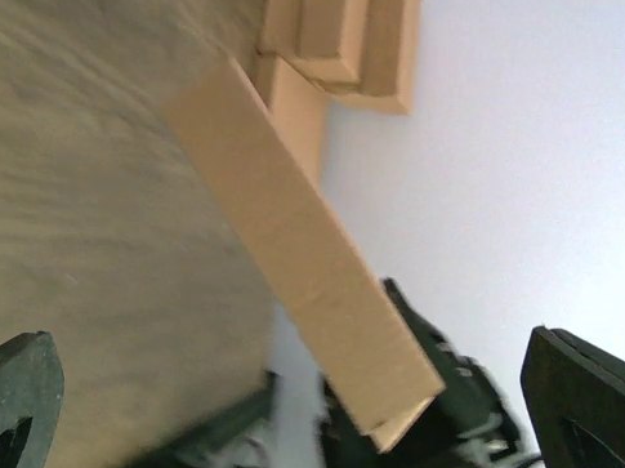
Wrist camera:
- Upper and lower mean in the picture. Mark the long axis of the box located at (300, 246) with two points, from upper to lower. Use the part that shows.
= (201, 75) and (410, 435)
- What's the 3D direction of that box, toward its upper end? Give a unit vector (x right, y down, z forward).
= x=-0.51, y=-0.86, z=-0.03
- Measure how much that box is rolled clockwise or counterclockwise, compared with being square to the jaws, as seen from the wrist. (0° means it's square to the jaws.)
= 34° counterclockwise.
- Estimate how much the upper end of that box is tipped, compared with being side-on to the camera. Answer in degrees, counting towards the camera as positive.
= 3
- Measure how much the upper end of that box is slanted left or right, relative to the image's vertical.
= 30° left.
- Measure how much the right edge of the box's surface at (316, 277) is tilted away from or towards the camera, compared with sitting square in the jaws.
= 9° towards.
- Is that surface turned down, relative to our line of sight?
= Yep.
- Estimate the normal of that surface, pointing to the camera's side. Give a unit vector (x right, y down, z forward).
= x=-0.11, y=0.10, z=-0.99
